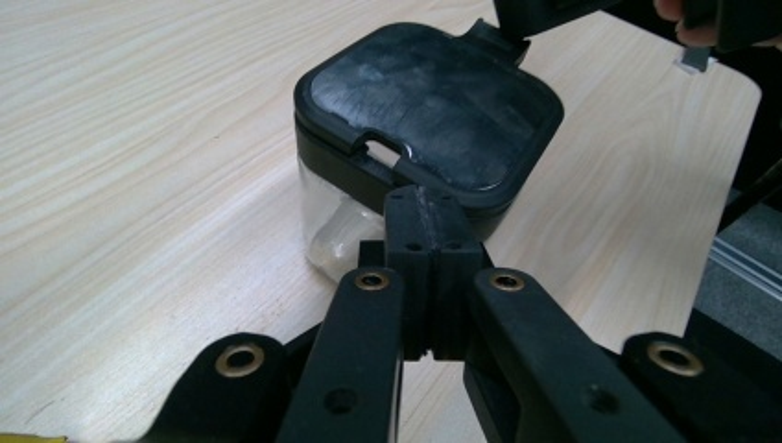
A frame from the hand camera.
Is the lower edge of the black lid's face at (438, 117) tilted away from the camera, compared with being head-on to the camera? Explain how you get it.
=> Normal (right, down, forward): (0.15, -0.56, -0.81)
Result: no
